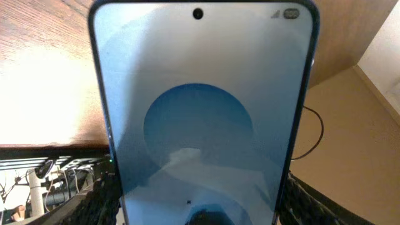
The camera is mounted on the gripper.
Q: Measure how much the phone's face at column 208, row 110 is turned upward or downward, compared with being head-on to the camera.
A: down by 21 deg
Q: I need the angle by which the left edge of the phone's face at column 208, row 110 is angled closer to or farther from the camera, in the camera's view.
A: farther by 1 deg
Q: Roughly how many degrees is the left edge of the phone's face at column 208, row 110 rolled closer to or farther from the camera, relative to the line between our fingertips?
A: farther by 3 deg
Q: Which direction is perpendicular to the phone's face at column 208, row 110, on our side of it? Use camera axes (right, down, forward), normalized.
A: (-0.05, 0.37, -0.93)
